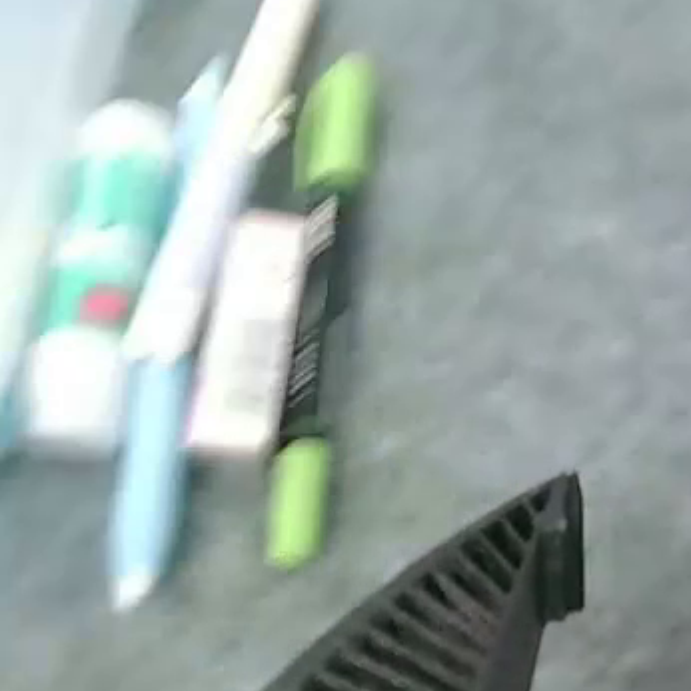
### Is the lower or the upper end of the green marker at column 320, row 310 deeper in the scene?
Upper.

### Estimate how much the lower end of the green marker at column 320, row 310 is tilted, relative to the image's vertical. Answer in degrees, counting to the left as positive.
6

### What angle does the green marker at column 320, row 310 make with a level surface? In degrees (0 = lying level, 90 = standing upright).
0°.

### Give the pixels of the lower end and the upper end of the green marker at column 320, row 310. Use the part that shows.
column 294, row 566 and column 344, row 53

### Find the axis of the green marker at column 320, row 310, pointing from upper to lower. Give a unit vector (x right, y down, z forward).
[-0.07, 0.90, -0.42]

